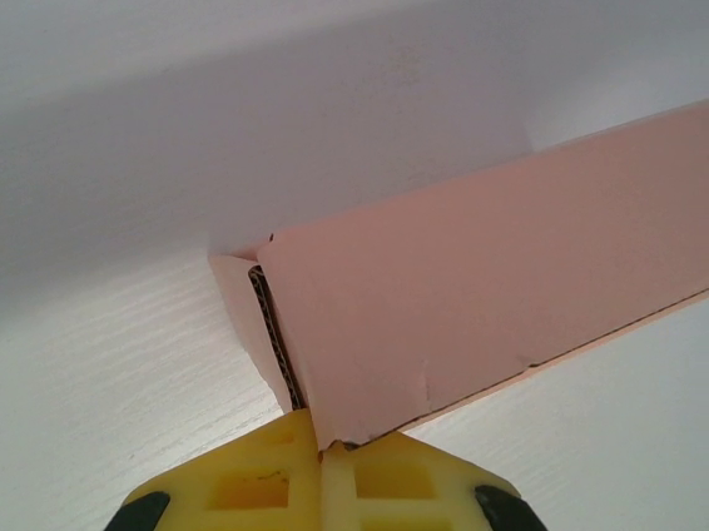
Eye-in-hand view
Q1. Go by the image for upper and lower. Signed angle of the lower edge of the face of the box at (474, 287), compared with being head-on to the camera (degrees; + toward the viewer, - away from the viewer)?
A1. 24

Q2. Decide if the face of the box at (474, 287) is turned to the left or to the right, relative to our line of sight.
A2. to the right

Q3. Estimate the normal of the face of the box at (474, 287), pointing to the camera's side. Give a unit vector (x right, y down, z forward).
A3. x=0.29, y=-0.40, z=-0.87

